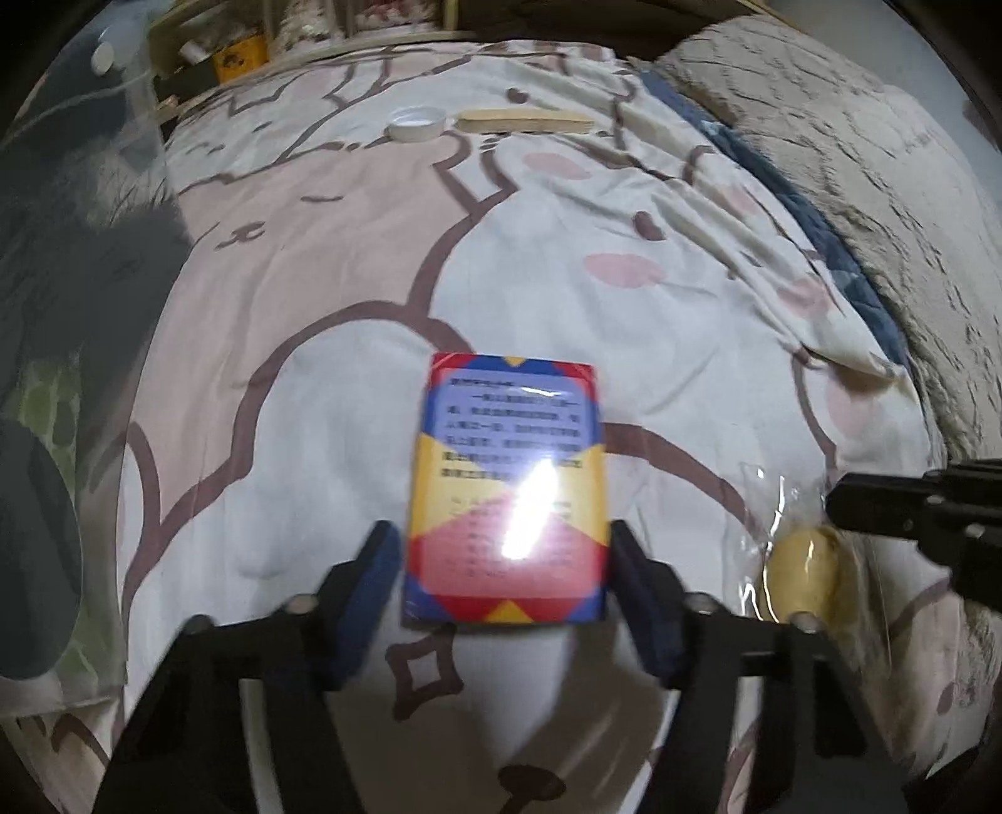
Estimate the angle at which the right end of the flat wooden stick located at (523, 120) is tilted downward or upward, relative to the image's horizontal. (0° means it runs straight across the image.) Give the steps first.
Ends: right (594, 124); left (453, 123)
Result: 0 degrees
